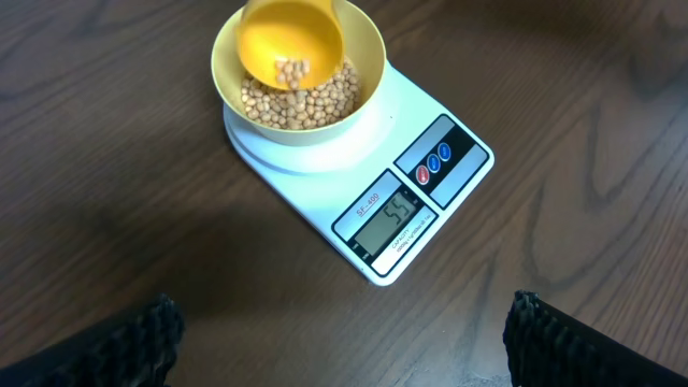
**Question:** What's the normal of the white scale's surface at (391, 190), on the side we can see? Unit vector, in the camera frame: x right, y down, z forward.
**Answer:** [0.12, -0.29, -0.95]

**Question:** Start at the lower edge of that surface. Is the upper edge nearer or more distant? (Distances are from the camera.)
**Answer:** more distant

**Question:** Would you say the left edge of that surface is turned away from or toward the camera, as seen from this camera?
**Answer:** toward the camera

